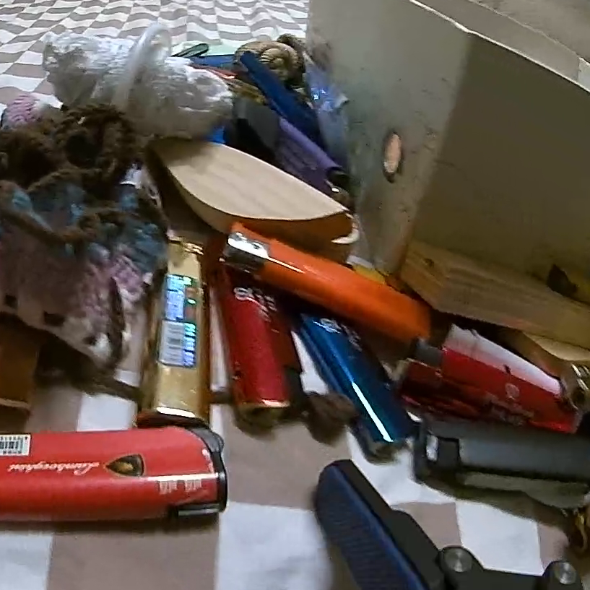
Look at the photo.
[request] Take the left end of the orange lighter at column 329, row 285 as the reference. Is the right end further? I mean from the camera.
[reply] Yes.
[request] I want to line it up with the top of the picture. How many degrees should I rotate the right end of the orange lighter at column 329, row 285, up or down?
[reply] Turn it 24 deg up.
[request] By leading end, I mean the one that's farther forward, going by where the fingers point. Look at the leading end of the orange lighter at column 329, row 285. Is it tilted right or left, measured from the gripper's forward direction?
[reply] Left.
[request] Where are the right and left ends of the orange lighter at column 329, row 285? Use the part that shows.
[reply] column 431, row 333 and column 224, row 242
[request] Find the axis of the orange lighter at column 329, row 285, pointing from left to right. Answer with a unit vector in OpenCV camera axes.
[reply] x=0.92, y=0.37, z=0.13
